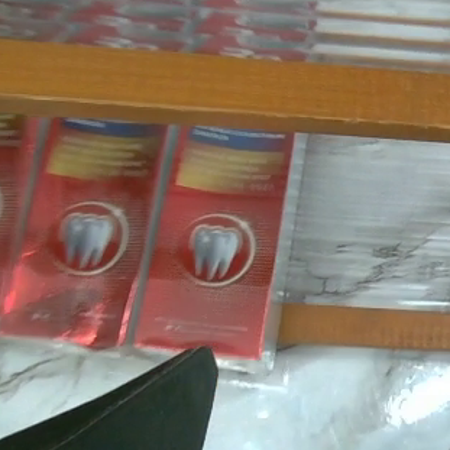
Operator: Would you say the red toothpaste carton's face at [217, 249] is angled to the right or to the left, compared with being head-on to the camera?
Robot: Left
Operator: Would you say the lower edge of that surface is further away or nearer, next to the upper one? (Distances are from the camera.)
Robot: Nearer
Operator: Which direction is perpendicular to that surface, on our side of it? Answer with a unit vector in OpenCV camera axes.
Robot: (-0.18, -0.37, -0.91)
